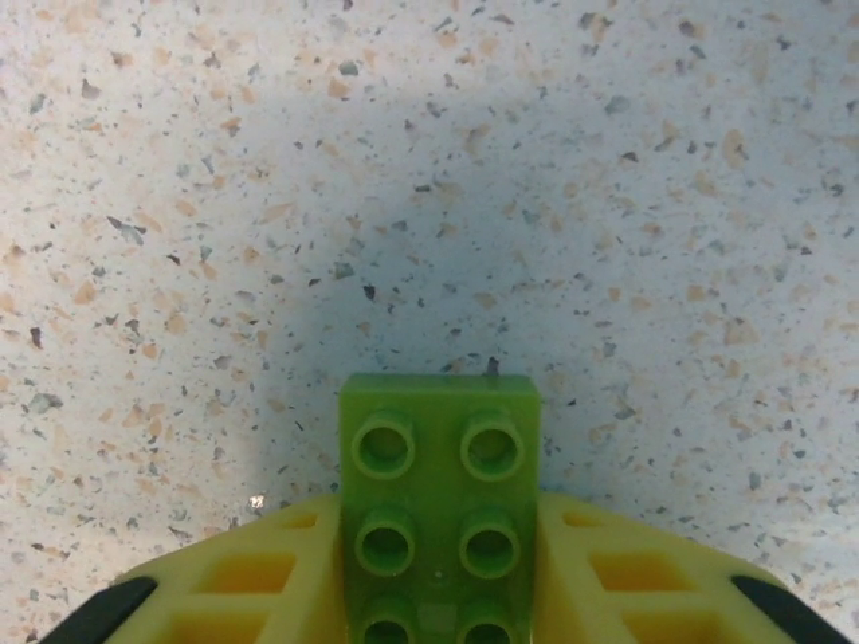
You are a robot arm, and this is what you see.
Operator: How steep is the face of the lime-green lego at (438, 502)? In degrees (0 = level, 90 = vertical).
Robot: 2 degrees
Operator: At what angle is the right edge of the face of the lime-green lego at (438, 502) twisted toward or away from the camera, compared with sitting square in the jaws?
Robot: 0 degrees
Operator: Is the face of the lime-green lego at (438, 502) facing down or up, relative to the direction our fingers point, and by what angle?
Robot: 18 degrees up
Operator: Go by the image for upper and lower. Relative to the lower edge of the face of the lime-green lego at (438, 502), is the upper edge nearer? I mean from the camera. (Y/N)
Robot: Y
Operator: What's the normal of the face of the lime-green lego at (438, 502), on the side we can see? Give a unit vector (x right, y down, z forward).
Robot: x=-0.01, y=0.13, z=-0.99
